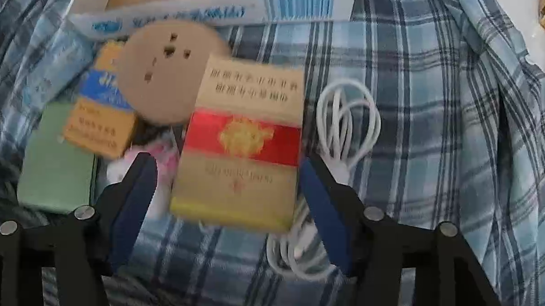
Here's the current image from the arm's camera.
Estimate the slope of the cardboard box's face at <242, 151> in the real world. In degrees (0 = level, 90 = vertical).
13°.
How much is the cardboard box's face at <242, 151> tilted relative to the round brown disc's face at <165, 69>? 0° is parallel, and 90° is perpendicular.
6°.
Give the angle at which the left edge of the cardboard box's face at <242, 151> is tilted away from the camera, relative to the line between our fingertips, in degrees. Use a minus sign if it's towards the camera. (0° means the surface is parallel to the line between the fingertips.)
1
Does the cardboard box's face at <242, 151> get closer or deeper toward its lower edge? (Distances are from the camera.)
Closer.
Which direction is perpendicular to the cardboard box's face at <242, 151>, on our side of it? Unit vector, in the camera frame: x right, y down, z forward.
(0.14, -0.32, -0.94)
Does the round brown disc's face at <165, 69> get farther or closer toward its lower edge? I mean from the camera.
Closer.
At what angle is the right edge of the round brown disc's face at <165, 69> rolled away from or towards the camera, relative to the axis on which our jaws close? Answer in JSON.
{"direction": "towards", "degrees": 1}
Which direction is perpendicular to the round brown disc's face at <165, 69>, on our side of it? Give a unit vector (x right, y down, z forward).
(0.14, -0.21, -0.97)
